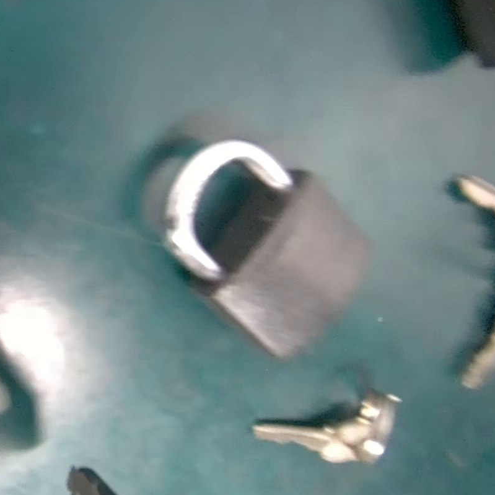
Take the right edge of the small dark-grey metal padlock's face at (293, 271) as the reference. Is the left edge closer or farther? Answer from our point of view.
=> closer
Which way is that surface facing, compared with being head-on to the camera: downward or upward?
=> downward
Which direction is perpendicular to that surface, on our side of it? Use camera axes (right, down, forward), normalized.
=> (0.71, 0.26, -0.65)
